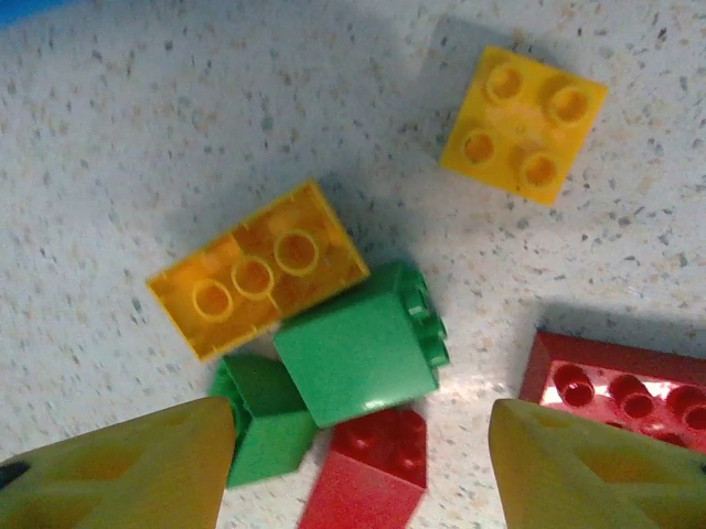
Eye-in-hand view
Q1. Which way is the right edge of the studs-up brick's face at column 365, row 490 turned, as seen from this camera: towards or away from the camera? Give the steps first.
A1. Normal (right, down, forward): [-0.17, 0.30, -0.94]
Result: towards

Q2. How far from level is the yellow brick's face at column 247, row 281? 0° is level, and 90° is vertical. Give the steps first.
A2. Normal (right, down, forward): [-0.13, 0.32, -0.94]
Up: [-0.16, 0.28, -0.95]
Result: 3 degrees

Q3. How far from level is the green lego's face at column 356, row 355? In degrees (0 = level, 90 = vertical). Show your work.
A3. Normal (right, down, forward): [-0.17, 0.27, -0.95]
Up: [-0.16, 0.28, -0.95]
Result: 1 degree

